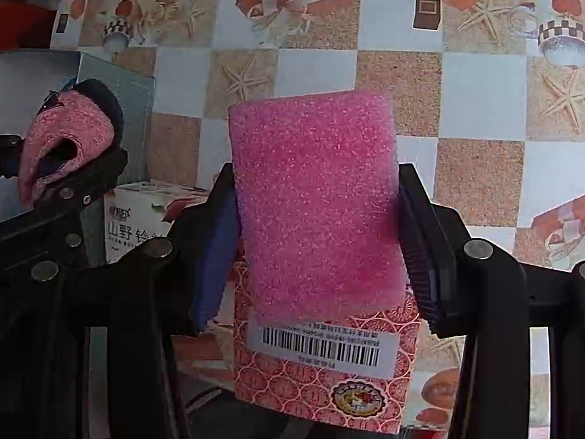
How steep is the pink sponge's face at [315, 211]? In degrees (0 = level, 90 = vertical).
19 degrees
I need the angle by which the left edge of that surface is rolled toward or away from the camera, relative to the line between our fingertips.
toward by 1 degree
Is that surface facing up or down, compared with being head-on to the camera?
down
